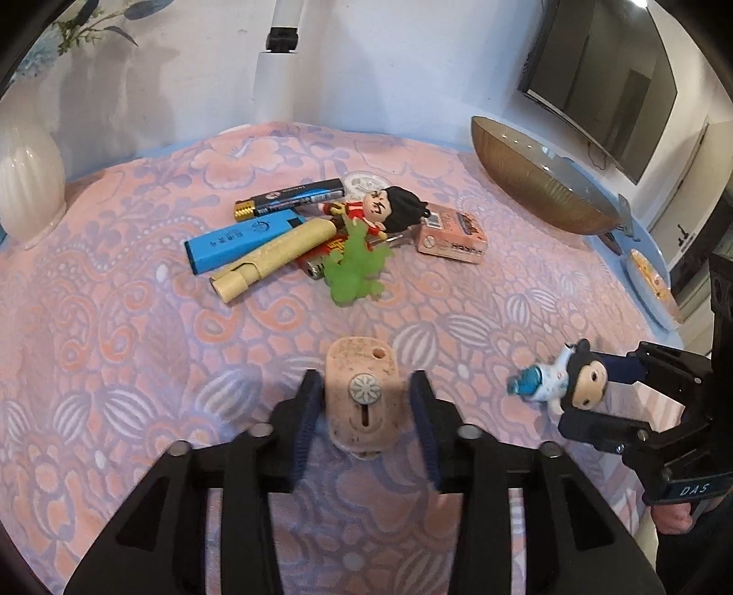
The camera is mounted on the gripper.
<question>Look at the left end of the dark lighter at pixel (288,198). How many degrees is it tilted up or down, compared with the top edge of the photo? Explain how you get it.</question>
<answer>Ends: left (233,213); right (344,187)
Result: down by 13 degrees</answer>
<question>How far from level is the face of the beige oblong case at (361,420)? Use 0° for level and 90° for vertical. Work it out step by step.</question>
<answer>Normal (right, down, forward): [0.26, -0.52, -0.81]
Up: [0.22, -0.61, -0.76]
Result: 6 degrees</answer>
